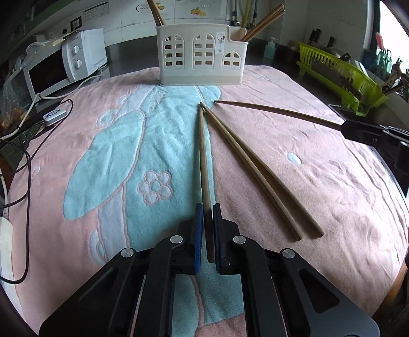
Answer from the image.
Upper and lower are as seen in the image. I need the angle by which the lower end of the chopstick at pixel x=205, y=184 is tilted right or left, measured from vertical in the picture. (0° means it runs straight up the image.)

Right by 4 deg

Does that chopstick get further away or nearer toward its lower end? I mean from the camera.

Nearer

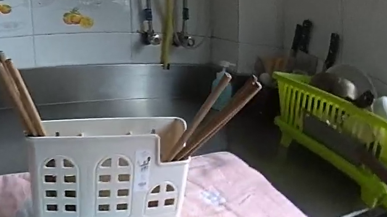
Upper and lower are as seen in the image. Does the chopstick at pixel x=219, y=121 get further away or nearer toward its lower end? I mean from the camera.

Further away

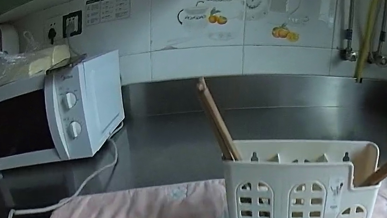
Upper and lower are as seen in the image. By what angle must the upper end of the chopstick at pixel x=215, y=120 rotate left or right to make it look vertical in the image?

Turn it right by 24 deg

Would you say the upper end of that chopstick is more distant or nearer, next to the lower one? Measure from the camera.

Nearer

